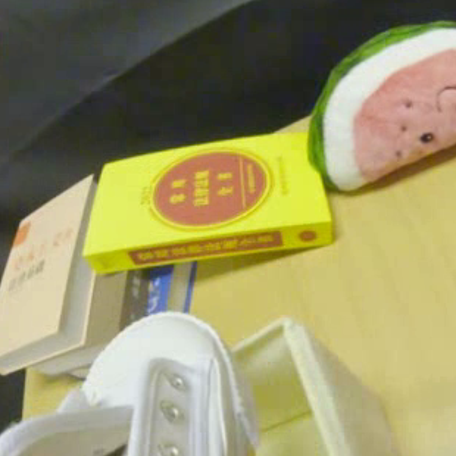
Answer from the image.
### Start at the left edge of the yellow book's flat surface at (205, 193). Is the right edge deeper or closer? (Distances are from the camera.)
Closer.

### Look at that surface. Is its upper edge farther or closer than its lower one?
Farther.

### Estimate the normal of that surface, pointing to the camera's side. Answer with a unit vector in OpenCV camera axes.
[-0.18, -0.63, -0.75]

